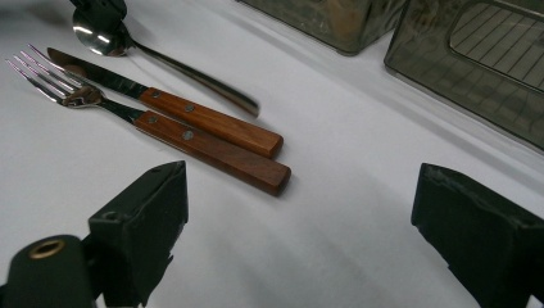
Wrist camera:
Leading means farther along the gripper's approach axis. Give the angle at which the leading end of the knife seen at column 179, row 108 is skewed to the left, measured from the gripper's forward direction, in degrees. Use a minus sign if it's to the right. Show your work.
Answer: Ends: left column 45, row 54; right column 279, row 149
Axis, right to left (right, down, forward): (-0.88, -0.37, 0.32)
Fingers: (0.00, -0.31, 0.95)
Result: 64
